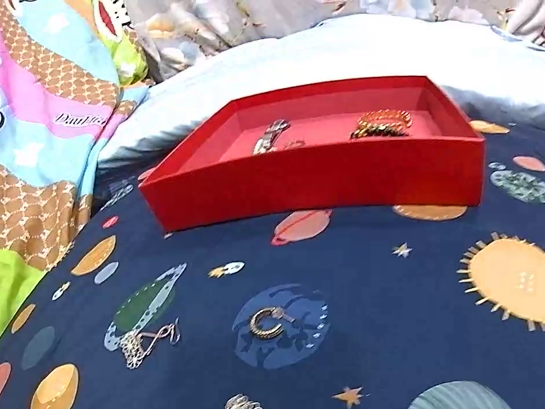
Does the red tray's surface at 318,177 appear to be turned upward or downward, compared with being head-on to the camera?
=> down
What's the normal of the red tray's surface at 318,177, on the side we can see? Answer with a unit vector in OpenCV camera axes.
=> [-0.19, 0.55, -0.82]
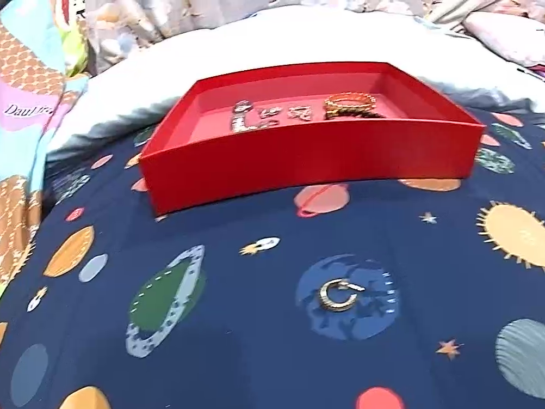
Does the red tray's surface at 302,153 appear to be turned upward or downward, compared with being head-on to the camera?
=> down
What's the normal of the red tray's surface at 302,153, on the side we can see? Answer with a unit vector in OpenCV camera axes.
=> [0.06, 0.58, -0.81]
